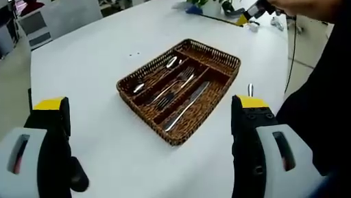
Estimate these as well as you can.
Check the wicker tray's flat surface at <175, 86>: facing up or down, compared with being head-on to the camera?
Up
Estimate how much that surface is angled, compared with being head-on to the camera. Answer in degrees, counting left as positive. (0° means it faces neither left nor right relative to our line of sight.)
-1
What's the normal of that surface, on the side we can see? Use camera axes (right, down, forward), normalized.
x=0.02, y=-0.58, z=-0.82
